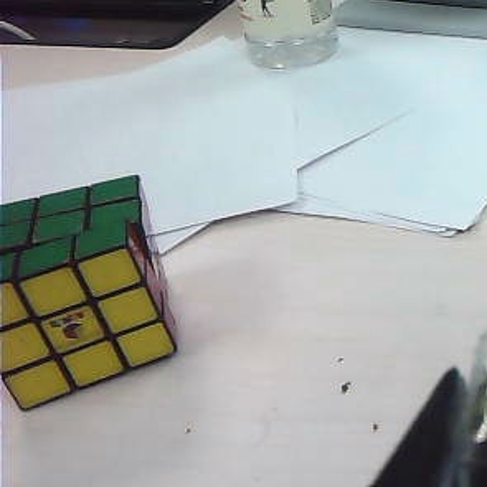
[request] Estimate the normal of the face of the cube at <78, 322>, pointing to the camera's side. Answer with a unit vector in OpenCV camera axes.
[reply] [0.17, 0.56, -0.81]
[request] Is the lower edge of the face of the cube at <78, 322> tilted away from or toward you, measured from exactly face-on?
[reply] Away
